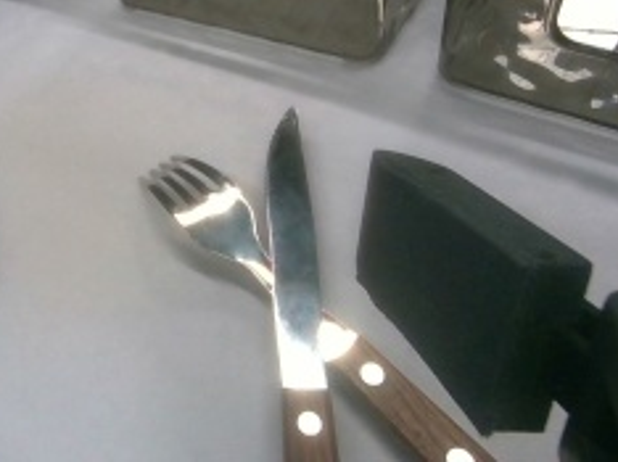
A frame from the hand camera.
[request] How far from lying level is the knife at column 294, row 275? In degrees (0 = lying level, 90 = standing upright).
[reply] 0 degrees
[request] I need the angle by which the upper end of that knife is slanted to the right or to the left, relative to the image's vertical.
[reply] to the left by 5 degrees
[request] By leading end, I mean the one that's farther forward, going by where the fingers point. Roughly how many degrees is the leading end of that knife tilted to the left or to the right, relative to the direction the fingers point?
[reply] to the right by 7 degrees
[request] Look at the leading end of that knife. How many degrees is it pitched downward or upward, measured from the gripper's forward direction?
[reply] upward by 32 degrees
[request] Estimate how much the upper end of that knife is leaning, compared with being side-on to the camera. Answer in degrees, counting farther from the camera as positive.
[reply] 30
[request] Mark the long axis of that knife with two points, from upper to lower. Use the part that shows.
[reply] column 280, row 110 and column 310, row 461
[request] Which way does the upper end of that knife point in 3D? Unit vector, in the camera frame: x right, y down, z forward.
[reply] [-0.07, -0.85, 0.53]
